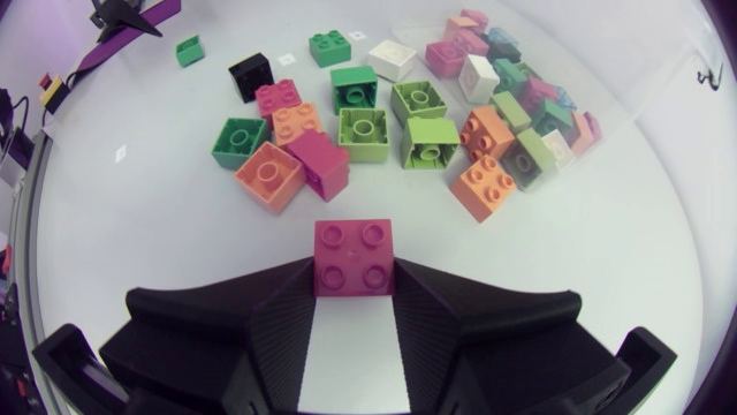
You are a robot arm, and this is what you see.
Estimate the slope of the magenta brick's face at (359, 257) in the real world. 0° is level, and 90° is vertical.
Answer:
10°
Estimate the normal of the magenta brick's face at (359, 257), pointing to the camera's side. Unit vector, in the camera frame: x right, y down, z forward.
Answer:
x=0.04, y=-0.23, z=-0.97
